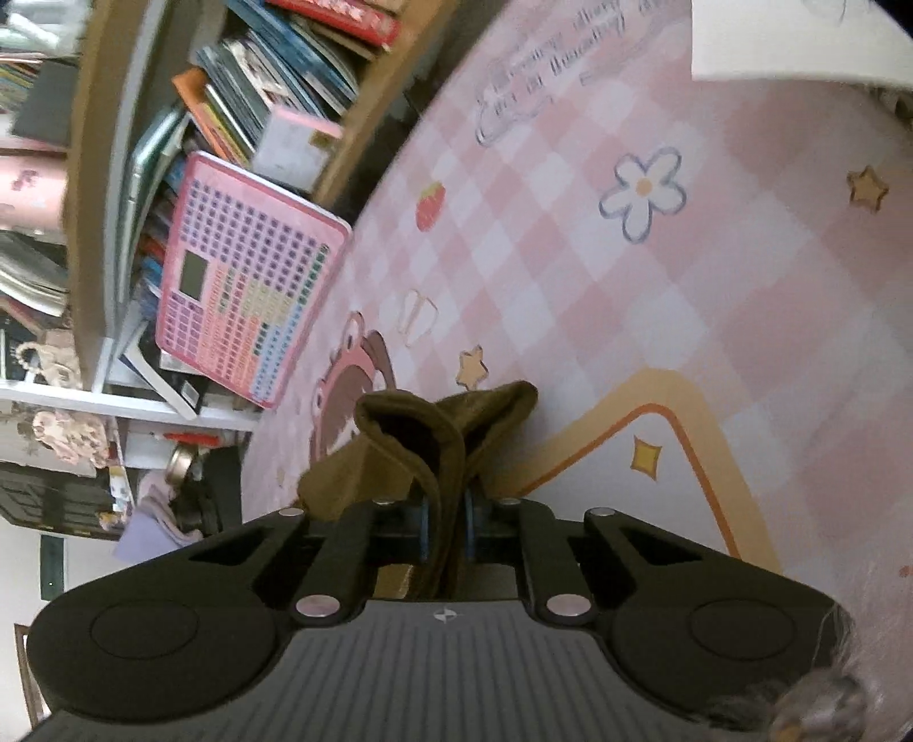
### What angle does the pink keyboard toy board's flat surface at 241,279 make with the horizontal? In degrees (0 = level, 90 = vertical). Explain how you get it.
Normal (right, down, forward): (-0.10, 0.61, -0.79)
Up: (-0.80, -0.14, -0.58)
Result: 63°.

